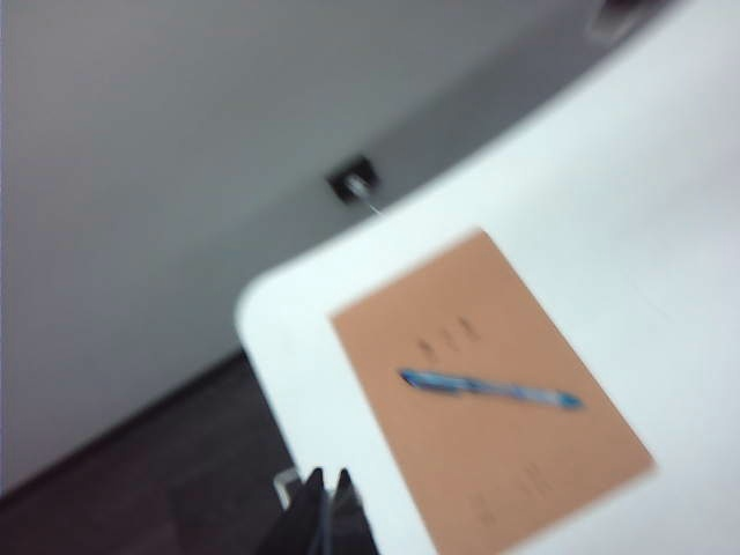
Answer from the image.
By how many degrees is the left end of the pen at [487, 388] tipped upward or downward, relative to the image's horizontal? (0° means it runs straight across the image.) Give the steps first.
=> Ends: left [398, 375]; right [583, 401]
Result: 8 deg up
